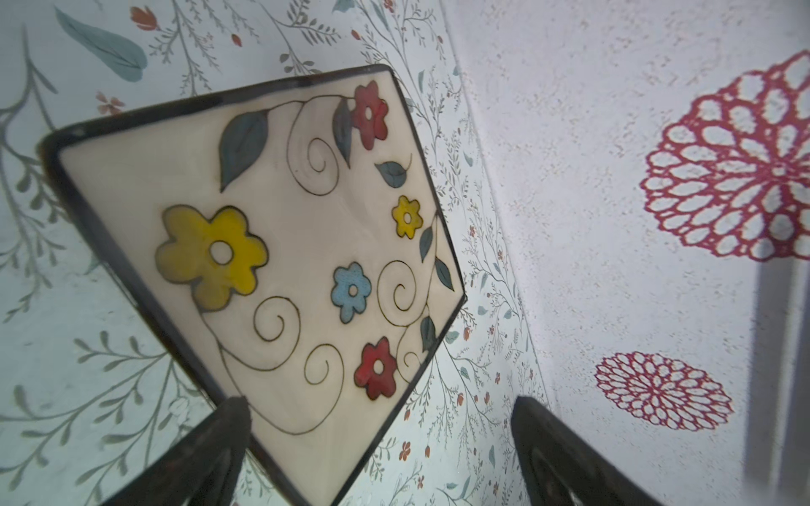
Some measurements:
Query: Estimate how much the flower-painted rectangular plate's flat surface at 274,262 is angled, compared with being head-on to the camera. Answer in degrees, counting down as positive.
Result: -1
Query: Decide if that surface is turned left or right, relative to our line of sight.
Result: Right.
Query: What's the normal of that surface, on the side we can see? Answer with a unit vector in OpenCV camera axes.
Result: (0.78, -0.04, -0.62)
